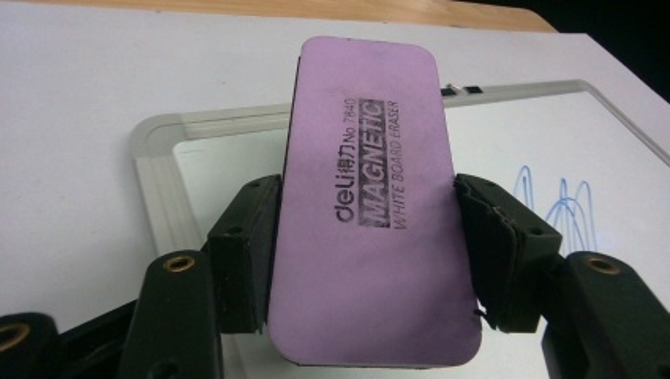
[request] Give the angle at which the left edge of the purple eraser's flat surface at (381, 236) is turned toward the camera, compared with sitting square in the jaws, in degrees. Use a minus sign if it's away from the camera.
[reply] 7
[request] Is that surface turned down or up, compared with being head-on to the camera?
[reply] Up.
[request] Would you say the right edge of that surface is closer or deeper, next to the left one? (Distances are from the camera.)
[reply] Deeper.
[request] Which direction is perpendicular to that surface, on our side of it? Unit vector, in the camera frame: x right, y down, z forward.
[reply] x=0.13, y=-0.39, z=-0.91
